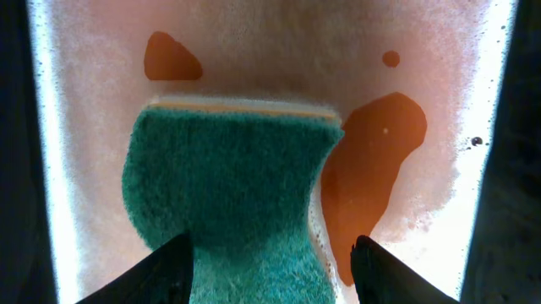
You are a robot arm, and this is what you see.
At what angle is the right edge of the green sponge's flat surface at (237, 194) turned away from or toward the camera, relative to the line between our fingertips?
Away by 2°
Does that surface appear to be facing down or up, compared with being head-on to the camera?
Down
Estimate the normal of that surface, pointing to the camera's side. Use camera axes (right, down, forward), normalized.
x=0.02, y=0.23, z=-0.97
